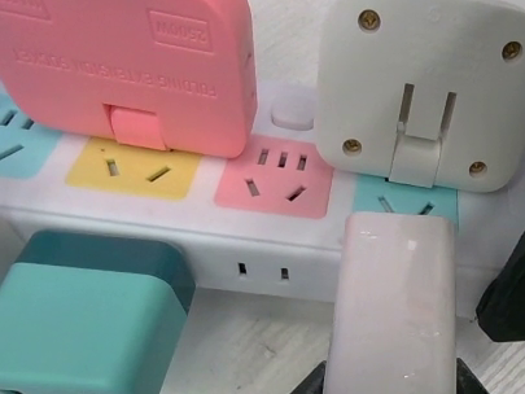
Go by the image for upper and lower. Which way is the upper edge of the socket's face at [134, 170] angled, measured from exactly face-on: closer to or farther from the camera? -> farther from the camera
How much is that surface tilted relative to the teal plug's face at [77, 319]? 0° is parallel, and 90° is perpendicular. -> 5°
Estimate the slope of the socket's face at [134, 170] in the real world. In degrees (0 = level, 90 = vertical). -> 14°
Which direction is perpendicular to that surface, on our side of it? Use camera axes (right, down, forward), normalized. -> (-0.05, -0.56, -0.83)
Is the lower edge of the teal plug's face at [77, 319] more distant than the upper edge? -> nope
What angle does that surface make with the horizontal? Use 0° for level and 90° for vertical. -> 19°
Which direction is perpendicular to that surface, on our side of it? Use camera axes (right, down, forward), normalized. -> (-0.05, -0.63, -0.78)
